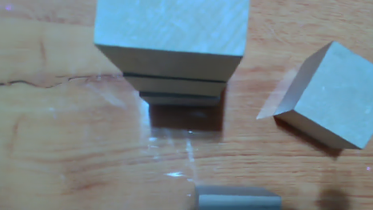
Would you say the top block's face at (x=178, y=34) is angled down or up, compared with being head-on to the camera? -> up
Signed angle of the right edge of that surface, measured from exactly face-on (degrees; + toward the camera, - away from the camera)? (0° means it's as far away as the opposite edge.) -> 2
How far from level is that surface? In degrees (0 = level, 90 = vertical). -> 1°
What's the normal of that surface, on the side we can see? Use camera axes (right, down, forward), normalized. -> x=-0.01, y=-0.10, z=-1.00
